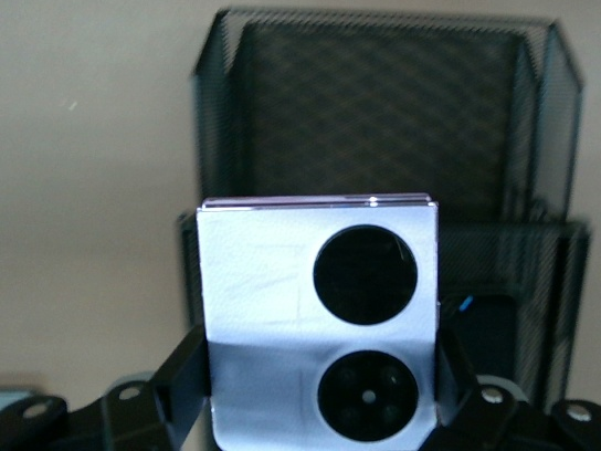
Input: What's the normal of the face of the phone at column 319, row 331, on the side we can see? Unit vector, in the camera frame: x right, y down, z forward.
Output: [-0.13, 0.18, -0.97]
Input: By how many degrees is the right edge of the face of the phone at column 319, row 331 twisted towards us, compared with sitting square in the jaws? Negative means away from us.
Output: 1
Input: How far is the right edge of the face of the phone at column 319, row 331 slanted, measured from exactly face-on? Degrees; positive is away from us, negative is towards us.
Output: -5
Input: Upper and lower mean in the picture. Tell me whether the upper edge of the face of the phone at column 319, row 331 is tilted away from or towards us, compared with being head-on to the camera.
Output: towards us
